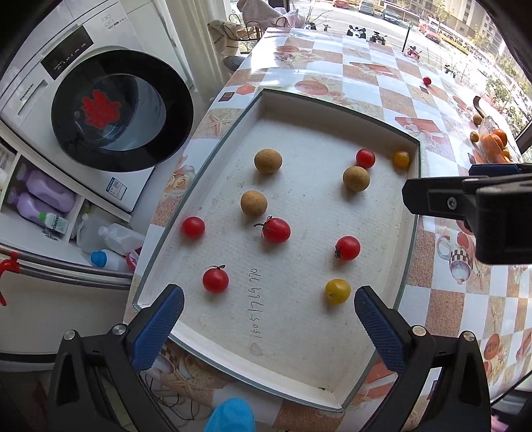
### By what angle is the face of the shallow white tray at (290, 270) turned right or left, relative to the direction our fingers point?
8 degrees left

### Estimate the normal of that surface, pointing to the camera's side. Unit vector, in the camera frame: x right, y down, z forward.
(-0.11, -0.36, -0.93)

